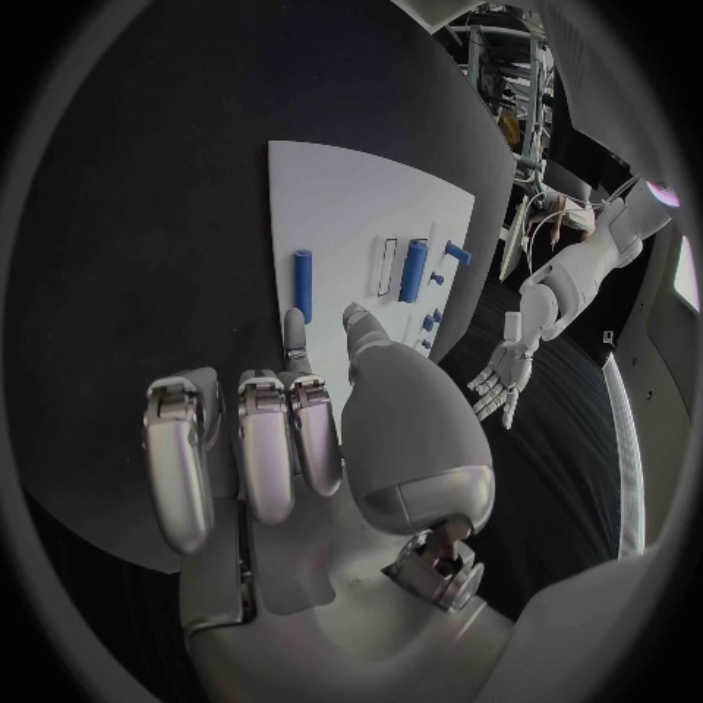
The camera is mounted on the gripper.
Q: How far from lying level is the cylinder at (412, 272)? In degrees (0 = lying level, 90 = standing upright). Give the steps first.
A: Ends: upper (419, 241); lower (406, 303)
Axis, lower to upper (right, down, forward): [0.10, -0.74, -0.66]
Up: [0.64, 0.52, -0.57]
Result: 3 degrees
